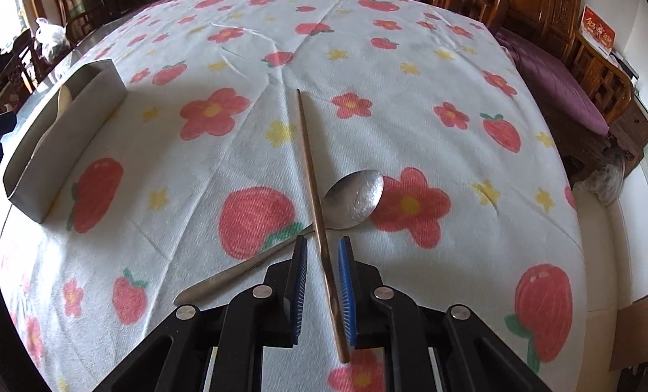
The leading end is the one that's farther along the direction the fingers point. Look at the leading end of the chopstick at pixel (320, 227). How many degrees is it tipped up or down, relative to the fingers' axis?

43° up

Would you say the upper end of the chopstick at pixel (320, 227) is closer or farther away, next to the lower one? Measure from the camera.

Farther away

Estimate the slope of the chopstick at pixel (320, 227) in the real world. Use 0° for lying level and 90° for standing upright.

0°

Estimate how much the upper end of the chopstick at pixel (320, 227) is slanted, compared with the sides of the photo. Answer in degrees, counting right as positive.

-10

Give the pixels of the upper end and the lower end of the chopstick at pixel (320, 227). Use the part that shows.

(297, 89) and (345, 363)

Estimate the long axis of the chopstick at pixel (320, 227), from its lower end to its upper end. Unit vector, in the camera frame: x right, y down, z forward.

[-0.17, -0.86, 0.48]

